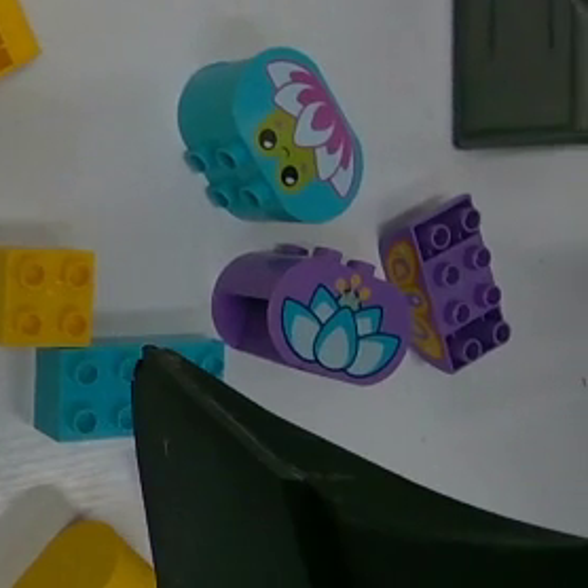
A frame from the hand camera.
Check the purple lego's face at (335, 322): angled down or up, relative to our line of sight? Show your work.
Normal (right, down, forward): (0.64, 0.10, -0.76)
Result: Down.
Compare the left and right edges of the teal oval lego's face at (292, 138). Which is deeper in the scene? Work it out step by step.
Normal (right, down, forward): (0.66, 0.10, -0.75)
Result: The right edge.
